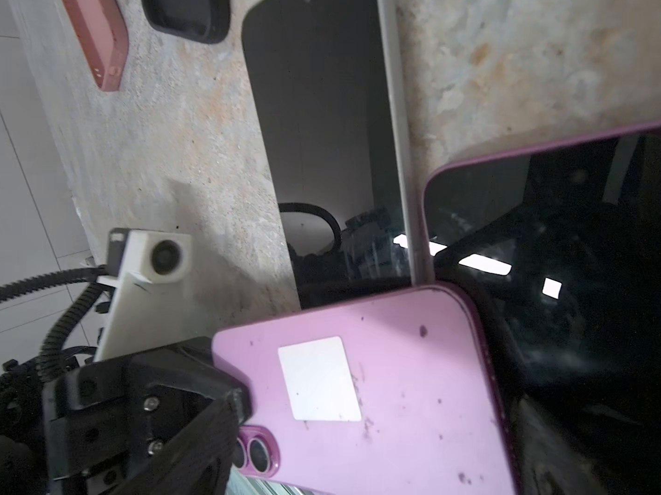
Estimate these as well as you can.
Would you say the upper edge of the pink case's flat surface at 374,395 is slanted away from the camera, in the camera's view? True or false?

False

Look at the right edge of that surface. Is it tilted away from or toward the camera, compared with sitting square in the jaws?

Toward

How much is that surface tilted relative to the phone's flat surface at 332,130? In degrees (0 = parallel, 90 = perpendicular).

12°

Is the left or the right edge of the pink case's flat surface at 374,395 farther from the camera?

Left

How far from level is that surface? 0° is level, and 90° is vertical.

12°

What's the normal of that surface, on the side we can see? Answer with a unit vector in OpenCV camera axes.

(-0.65, 0.16, -0.74)

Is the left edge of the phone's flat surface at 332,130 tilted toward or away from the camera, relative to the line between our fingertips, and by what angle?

Away by 40°

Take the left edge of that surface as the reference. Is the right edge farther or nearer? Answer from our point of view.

Nearer

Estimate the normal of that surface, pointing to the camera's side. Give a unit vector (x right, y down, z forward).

(-0.71, 0.33, -0.62)

